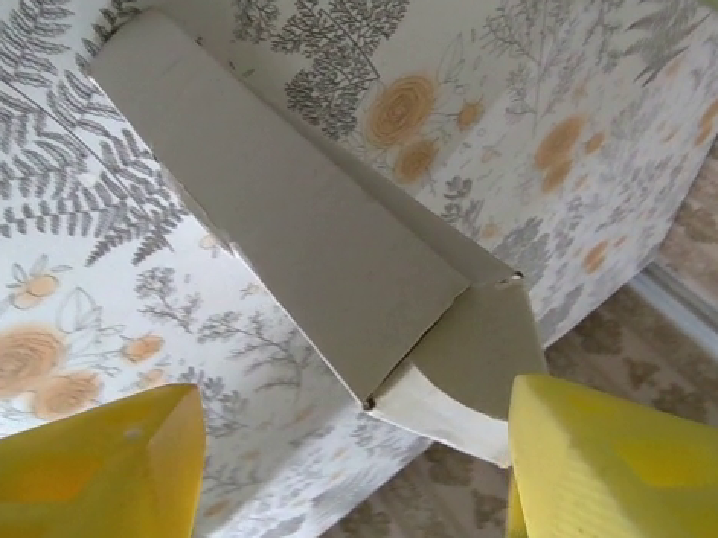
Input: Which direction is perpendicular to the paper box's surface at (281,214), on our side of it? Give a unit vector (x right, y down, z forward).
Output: x=-0.38, y=-0.29, z=-0.88
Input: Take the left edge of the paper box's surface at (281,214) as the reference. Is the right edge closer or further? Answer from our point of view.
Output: closer
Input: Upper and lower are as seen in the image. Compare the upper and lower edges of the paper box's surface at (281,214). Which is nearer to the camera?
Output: lower
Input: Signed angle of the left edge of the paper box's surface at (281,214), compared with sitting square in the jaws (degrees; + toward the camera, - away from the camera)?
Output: -23
